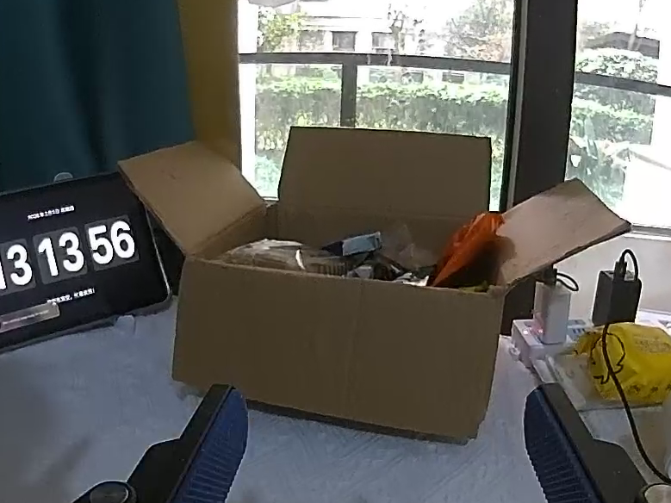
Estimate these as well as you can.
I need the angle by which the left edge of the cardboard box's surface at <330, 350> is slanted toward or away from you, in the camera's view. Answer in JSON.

{"direction": "away", "degrees": 12}

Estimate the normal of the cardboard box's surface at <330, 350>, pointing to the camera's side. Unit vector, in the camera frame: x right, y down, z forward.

[-0.20, -0.02, -0.98]

